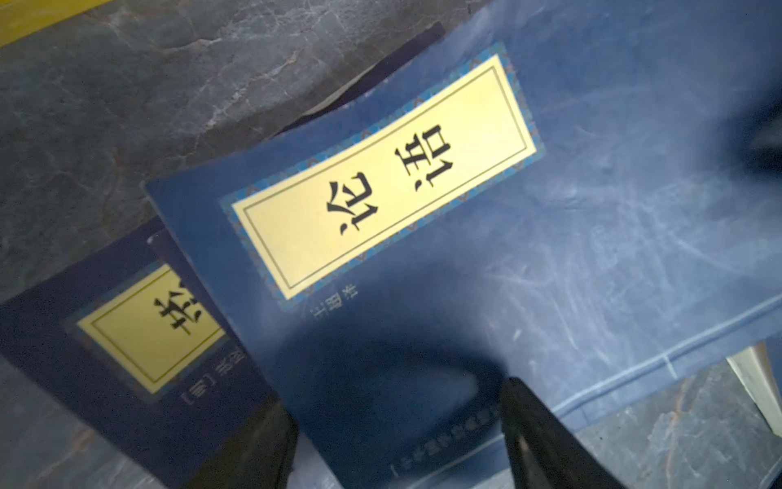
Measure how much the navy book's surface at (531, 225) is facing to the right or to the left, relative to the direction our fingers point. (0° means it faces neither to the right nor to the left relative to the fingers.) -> 0°
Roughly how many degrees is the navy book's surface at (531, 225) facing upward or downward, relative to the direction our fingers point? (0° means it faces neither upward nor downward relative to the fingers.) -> 21° upward
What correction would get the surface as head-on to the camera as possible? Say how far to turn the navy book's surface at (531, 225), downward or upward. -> turn it 3° upward
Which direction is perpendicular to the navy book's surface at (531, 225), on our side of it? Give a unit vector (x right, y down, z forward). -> [0.00, 0.10, -0.99]
